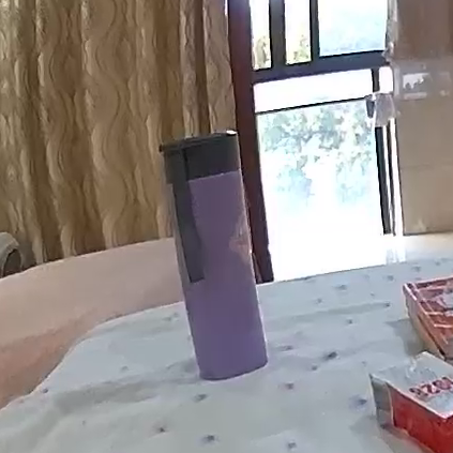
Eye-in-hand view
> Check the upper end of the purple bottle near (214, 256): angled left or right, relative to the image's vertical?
left
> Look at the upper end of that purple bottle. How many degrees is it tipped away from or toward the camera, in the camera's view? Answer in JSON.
{"direction": "toward", "degrees": 10}
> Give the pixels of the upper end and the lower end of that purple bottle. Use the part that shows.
(199, 135) and (236, 376)
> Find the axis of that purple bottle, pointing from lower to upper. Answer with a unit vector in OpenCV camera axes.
(-0.16, -0.98, -0.13)
